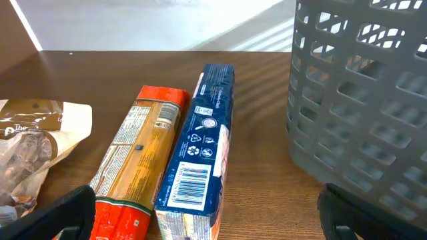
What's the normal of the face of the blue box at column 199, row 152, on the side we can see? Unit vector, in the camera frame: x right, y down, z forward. x=0.01, y=-0.75, z=-0.66
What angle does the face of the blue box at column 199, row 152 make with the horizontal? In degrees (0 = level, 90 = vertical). 2°
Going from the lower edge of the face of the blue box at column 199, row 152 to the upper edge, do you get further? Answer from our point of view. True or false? True
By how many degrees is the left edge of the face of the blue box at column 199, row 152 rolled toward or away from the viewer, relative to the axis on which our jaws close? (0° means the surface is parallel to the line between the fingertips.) 0°
